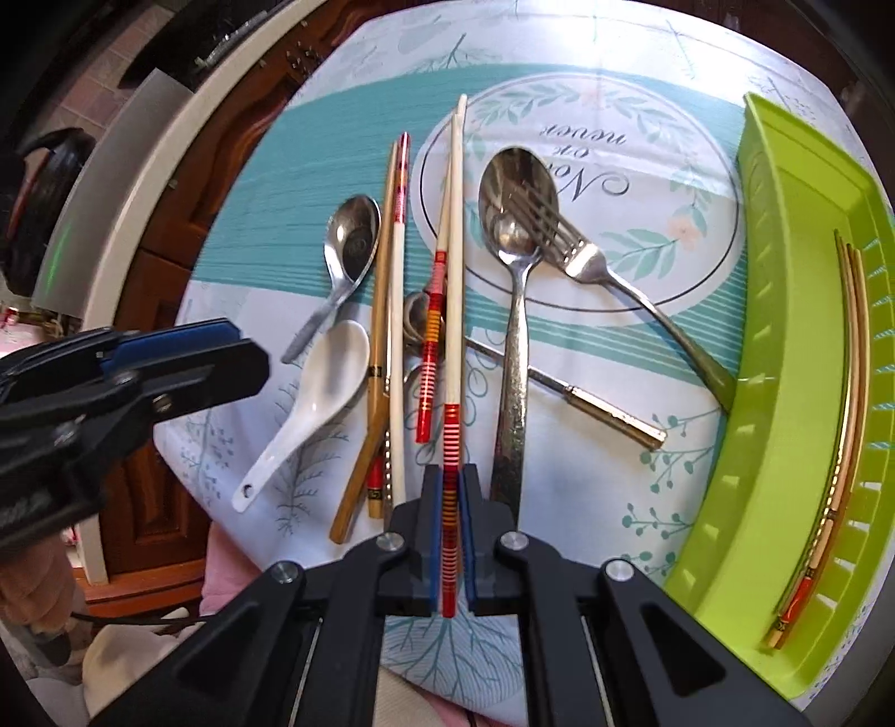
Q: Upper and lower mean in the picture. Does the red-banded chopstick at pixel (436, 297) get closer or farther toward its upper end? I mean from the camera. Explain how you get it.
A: Ends: upper (451, 153); lower (422, 443)
Axis, lower to upper (right, down, forward): x=0.07, y=-0.96, z=0.28
Result: farther
